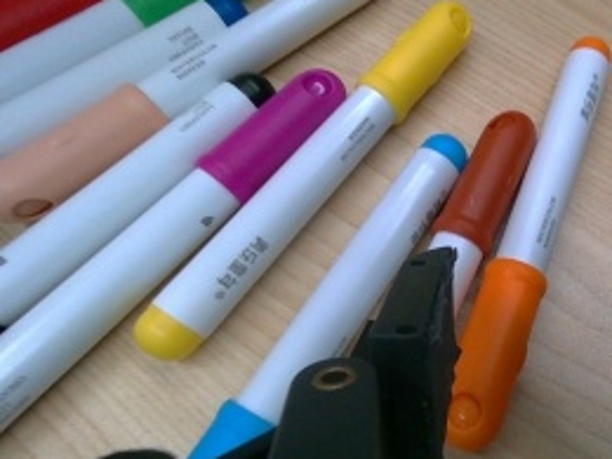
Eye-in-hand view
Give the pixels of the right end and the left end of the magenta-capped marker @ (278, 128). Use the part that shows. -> (334, 75) and (221, 184)
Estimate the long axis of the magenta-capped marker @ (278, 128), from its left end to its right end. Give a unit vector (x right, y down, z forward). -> x=0.63, y=-0.75, z=0.21
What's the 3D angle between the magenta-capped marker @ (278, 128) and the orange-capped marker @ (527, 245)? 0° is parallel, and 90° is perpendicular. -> 13°
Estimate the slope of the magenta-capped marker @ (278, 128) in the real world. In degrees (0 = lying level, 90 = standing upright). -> 1°
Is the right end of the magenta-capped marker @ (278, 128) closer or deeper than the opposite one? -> Deeper
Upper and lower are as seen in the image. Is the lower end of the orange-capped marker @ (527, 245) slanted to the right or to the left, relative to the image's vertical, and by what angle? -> 19° left
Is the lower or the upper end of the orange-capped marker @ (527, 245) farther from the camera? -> Upper
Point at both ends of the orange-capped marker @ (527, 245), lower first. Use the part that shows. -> (457, 446) and (599, 38)
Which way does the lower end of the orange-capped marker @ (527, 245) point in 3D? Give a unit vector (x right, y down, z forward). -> x=-0.45, y=0.84, z=-0.30
